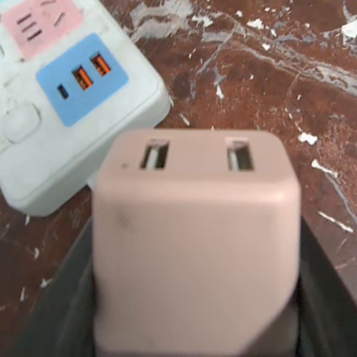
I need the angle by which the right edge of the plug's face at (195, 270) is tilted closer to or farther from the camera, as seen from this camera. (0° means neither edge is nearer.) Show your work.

Normal (right, down, forward): [-0.08, 0.43, -0.90]
Result: Closer by 3 degrees

